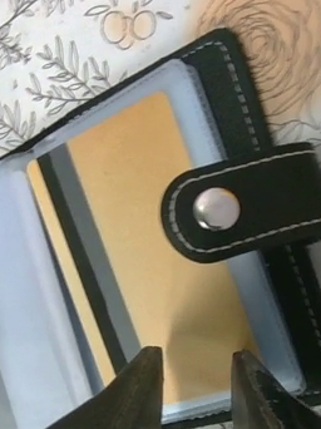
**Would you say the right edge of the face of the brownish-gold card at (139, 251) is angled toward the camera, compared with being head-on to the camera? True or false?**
true

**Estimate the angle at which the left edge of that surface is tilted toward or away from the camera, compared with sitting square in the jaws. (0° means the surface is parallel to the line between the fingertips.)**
away by 24 degrees

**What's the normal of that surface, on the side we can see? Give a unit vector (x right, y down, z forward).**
x=-0.47, y=0.04, z=-0.88

